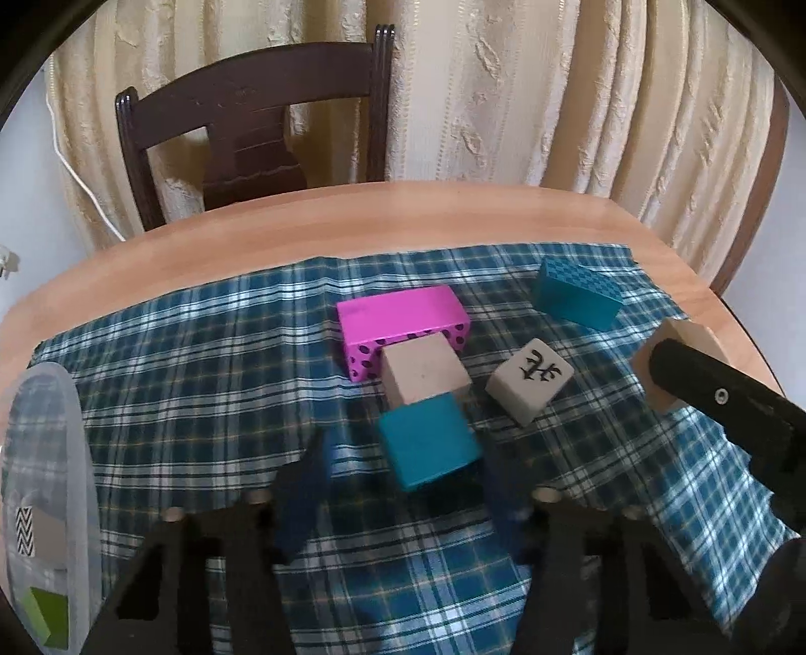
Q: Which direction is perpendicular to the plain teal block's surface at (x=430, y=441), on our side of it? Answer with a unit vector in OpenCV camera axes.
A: x=0.01, y=-0.67, z=-0.74
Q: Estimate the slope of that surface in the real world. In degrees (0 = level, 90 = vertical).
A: 3°
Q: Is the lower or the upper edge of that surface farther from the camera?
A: the upper edge
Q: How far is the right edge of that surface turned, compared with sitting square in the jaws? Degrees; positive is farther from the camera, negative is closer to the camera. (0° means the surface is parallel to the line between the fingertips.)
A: 0
